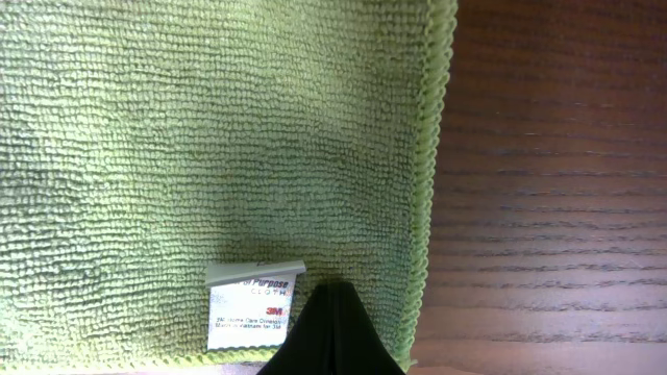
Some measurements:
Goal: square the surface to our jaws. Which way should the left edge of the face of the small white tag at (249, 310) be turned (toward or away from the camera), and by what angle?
Turn it 8° away from the camera
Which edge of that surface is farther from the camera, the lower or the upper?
The lower edge
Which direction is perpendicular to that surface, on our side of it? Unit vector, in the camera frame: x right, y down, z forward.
(0.15, 0.27, -0.95)
